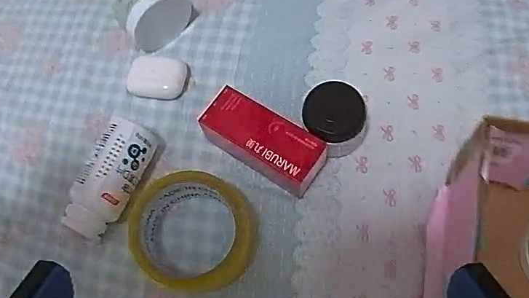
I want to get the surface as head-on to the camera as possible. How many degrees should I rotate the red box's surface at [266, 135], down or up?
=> turn it down by 22°
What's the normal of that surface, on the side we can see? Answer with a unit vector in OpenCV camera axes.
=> [-0.11, -0.35, -0.93]
